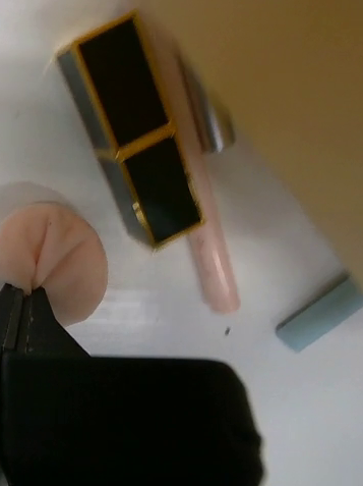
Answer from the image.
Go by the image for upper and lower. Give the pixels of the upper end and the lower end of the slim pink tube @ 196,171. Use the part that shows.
162,22 and 226,312
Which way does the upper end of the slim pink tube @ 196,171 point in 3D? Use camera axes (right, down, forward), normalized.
[-0.21, -0.87, -0.44]
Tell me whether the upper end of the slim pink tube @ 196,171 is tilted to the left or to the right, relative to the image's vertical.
to the left
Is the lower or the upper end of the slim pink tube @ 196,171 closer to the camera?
the upper end
